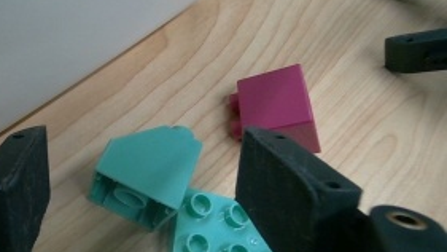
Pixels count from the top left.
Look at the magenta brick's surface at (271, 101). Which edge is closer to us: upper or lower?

lower

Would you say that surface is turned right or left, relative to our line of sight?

left

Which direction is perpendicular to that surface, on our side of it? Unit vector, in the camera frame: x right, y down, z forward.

(-0.31, -0.44, -0.84)

